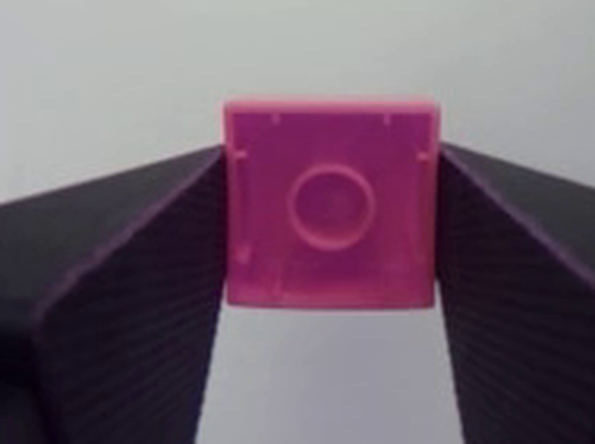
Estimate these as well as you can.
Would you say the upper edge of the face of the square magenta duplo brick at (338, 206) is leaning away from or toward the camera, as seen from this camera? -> toward
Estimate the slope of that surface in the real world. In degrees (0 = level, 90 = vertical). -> 9 degrees
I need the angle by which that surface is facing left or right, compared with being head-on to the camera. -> left by 1 degree
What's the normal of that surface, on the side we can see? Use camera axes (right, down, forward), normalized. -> (-0.07, 0.27, -0.96)
